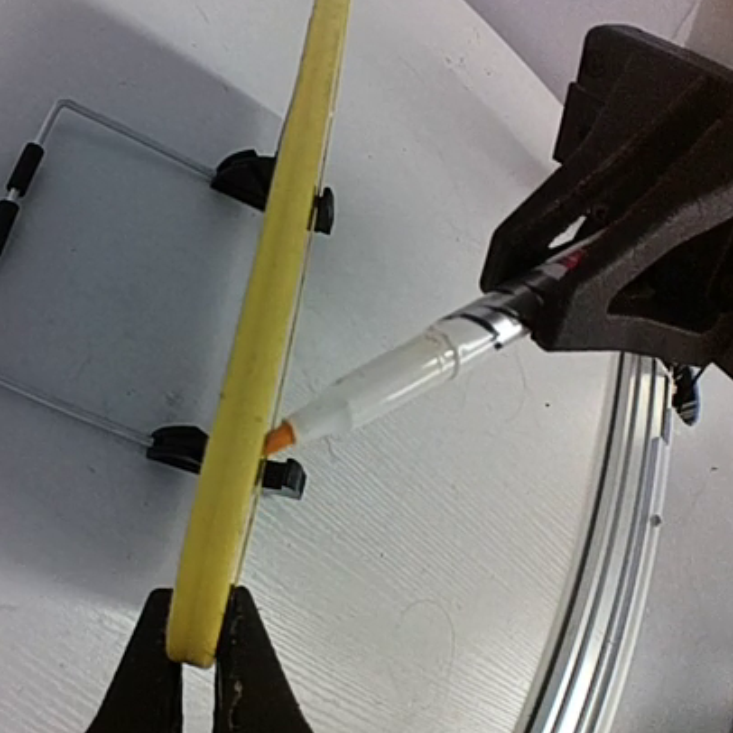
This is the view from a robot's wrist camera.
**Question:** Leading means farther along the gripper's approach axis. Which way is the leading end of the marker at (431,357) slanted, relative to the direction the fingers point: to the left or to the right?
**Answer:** to the right

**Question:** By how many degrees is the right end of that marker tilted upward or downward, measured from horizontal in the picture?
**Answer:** 32 degrees upward

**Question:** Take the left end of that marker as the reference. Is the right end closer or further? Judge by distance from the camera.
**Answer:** further

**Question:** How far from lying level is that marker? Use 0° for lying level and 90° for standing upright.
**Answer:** 19 degrees

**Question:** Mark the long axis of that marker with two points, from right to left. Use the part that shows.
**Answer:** (592,248) and (265,455)

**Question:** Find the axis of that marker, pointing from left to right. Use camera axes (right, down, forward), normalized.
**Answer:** x=0.79, y=-0.46, z=0.40

